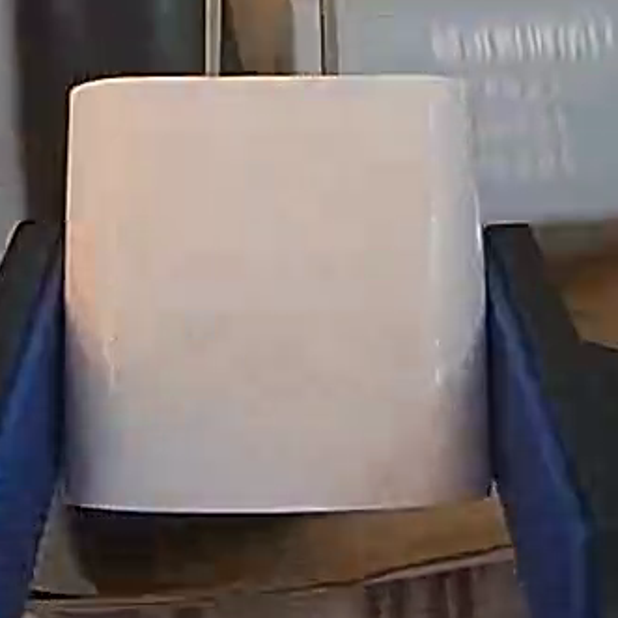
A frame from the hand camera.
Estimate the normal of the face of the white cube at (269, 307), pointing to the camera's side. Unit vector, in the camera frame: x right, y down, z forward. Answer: (0.01, -0.06, -1.00)
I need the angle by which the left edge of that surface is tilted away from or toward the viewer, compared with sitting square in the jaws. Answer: 2 deg away
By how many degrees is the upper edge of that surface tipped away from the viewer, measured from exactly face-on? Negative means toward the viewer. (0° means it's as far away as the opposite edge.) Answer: 3
